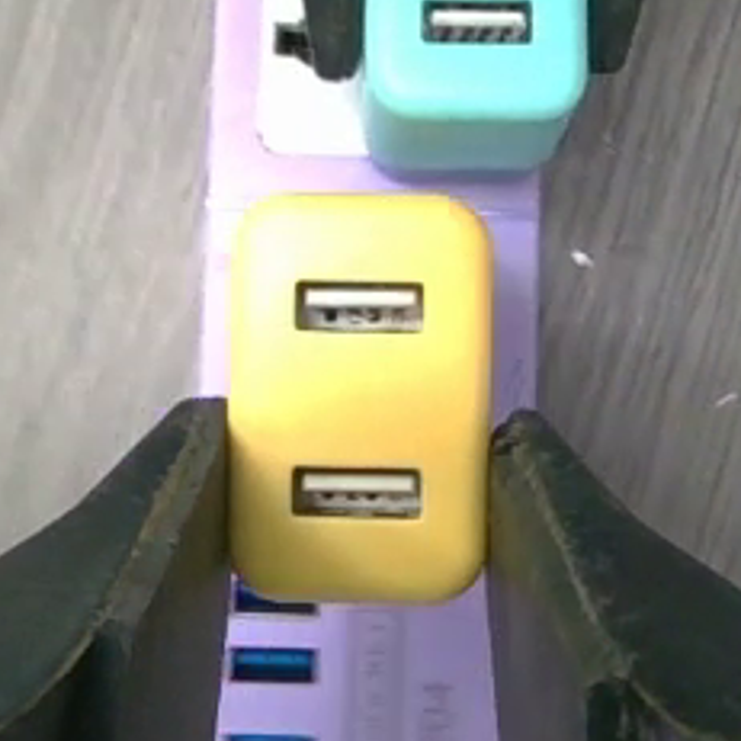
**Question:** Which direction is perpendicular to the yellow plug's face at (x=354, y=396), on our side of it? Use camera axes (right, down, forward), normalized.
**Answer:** x=-0.04, y=0.06, z=-1.00

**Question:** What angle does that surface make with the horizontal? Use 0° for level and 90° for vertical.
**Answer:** 3°

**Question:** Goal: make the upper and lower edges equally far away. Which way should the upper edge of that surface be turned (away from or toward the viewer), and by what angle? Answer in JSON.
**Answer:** {"turn": "away", "degrees": 4}

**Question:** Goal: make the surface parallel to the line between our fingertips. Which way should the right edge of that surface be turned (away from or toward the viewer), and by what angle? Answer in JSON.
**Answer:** {"turn": "away", "degrees": 2}

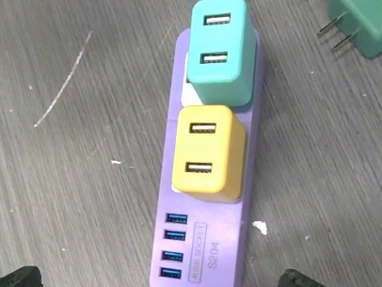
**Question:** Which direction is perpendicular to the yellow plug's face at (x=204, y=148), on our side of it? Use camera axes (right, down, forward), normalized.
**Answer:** x=-0.29, y=-0.22, z=-0.93

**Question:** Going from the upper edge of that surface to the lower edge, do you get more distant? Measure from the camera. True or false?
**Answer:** false

